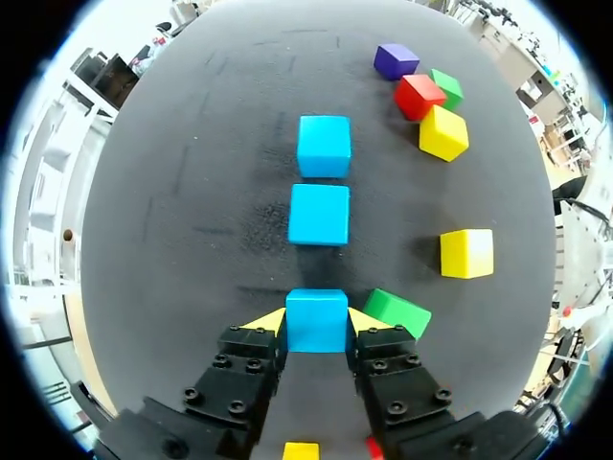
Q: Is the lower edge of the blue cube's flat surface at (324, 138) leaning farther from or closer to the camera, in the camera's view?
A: Closer.
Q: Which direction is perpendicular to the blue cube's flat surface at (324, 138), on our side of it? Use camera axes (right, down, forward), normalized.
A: (-0.07, -0.14, -0.99)
